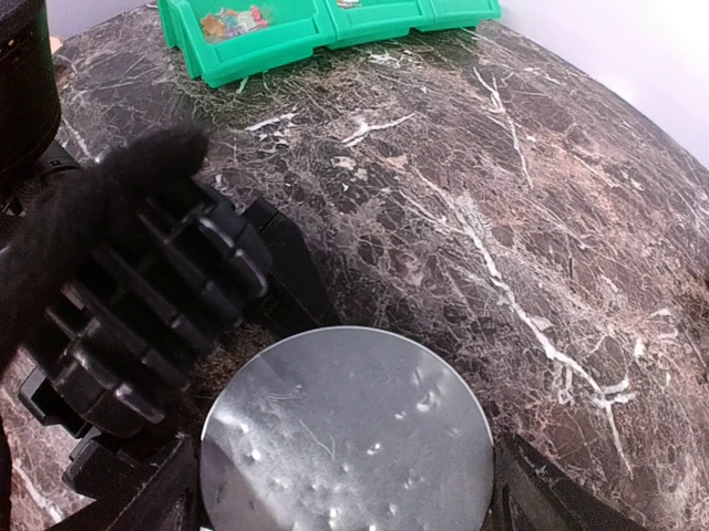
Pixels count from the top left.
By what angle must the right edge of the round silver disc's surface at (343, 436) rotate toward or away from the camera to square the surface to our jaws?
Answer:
turn it 1° toward the camera
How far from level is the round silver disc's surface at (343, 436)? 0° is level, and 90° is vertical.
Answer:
2°
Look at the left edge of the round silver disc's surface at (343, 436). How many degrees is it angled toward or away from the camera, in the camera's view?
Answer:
1° toward
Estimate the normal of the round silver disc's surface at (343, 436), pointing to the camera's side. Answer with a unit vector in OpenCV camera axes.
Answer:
x=0.04, y=-0.52, z=-0.86
